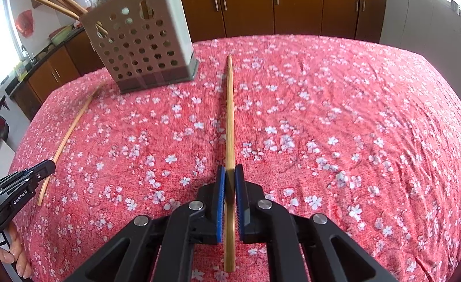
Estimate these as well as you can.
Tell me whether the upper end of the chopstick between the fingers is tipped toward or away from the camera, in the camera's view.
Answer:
away from the camera
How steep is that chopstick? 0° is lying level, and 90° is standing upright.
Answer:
1°
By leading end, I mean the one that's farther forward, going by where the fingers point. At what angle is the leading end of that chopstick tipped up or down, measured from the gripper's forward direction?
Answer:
up by 35°
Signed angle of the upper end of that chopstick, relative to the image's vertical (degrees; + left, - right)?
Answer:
0
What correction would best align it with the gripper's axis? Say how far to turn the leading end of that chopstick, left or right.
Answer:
0°
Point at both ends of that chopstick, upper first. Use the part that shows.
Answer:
(230, 54) and (230, 272)
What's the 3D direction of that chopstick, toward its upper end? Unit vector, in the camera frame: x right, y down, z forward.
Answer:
x=0.00, y=-0.82, z=0.58
